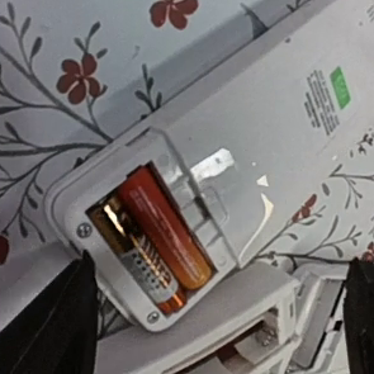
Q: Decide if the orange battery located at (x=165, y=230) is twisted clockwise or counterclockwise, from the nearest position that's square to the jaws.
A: counterclockwise
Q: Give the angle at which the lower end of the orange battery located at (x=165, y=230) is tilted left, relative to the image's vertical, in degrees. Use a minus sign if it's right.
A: -34
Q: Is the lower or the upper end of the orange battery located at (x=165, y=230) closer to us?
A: upper
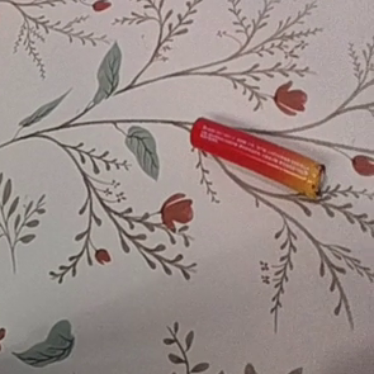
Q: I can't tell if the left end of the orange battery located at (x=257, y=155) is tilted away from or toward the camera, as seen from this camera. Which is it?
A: away
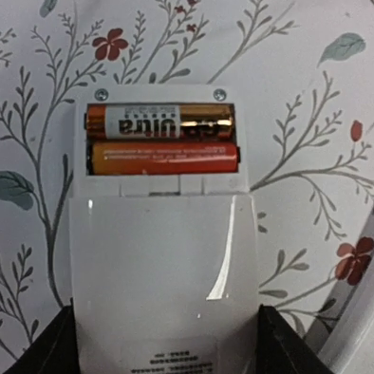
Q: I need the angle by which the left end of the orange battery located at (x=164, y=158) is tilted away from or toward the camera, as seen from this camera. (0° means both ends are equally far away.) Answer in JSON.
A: {"direction": "toward", "degrees": 4}
